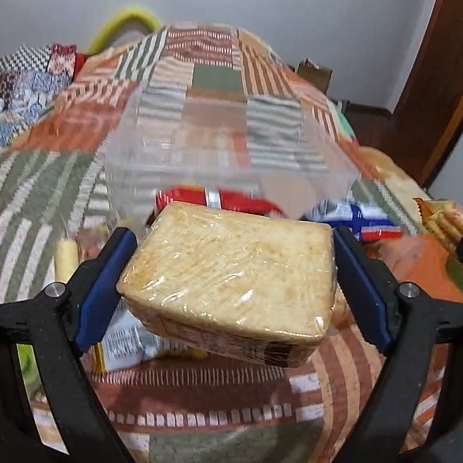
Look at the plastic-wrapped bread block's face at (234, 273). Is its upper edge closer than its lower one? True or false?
False
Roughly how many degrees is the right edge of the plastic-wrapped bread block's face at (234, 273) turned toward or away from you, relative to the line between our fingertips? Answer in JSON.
{"direction": "toward", "degrees": 1}
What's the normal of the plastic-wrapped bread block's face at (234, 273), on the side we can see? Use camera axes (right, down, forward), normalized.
[-0.01, -0.72, -0.70]
